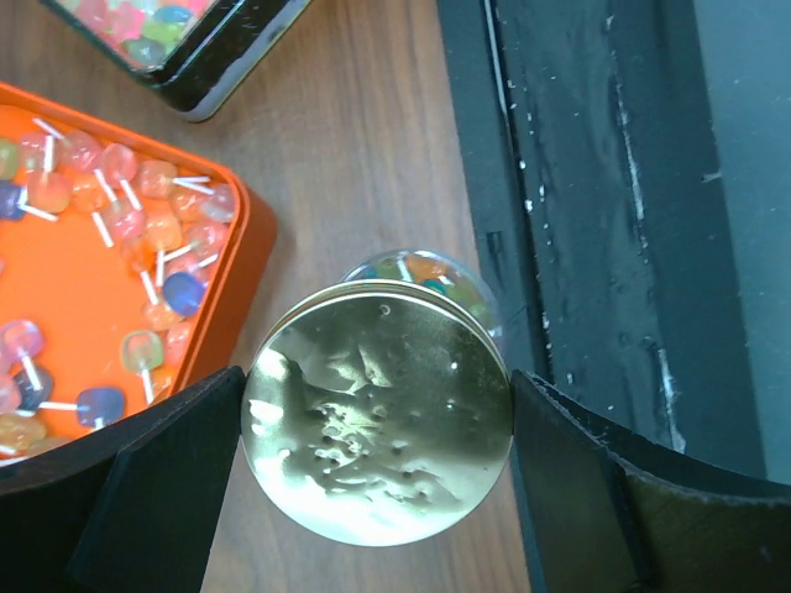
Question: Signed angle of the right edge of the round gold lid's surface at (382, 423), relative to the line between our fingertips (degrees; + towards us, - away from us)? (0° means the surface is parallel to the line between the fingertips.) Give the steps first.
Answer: Normal (right, down, forward): (-0.10, 0.12, -0.99)
Line between the fingertips: (1.00, 0.00, 0.00)
Result: 5

